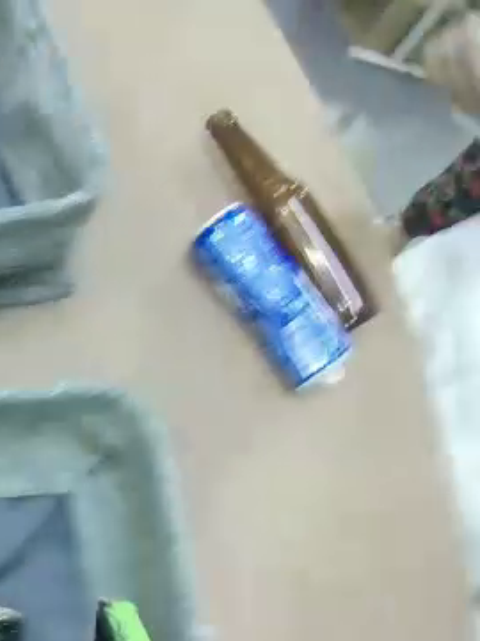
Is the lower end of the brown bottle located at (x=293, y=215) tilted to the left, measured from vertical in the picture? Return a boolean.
False
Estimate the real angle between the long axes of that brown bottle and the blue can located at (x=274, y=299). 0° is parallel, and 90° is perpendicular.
14 degrees
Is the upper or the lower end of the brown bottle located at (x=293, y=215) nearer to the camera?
The lower end
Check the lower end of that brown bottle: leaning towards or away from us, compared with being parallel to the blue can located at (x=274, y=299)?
Towards us
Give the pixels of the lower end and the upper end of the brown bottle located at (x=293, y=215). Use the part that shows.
(x=367, y=320) and (x=211, y=116)
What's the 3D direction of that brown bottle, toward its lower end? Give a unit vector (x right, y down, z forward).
x=0.54, y=0.81, z=-0.21
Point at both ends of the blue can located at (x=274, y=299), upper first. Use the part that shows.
(x=211, y=219) and (x=332, y=382)
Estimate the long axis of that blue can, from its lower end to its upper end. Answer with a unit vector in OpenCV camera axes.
x=-0.61, y=-0.79, z=-0.02
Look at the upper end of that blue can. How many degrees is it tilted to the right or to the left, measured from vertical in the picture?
To the left by 37 degrees
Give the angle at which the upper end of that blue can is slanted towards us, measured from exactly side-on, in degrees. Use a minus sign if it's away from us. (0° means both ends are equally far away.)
2
